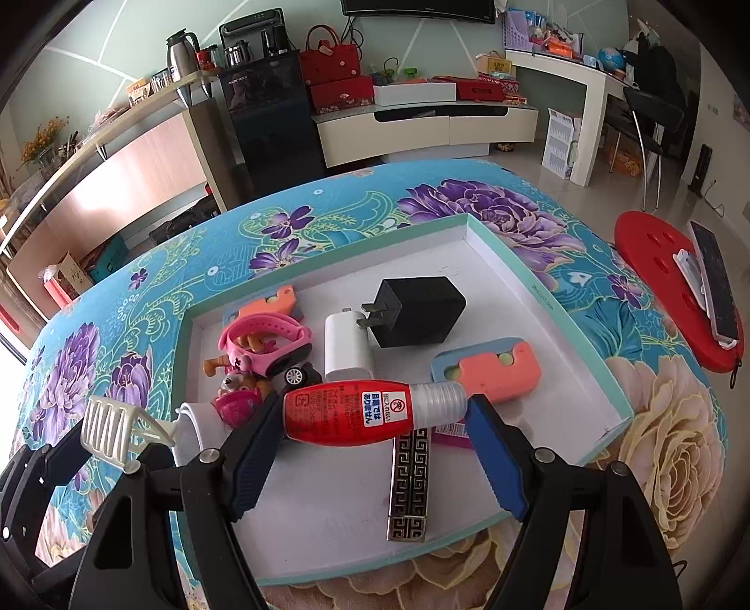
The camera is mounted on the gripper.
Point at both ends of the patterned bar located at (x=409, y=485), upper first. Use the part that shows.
(x=412, y=428) and (x=404, y=541)

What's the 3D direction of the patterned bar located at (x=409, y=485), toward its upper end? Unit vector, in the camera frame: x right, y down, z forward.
x=0.07, y=-0.87, z=0.50

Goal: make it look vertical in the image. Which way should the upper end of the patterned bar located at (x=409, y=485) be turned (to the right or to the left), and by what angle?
turn it to the left by 4 degrees

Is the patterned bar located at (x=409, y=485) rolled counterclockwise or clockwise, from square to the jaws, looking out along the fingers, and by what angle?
clockwise by 6 degrees

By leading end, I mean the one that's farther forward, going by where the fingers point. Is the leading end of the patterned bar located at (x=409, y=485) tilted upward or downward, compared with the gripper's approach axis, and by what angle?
upward by 49 degrees

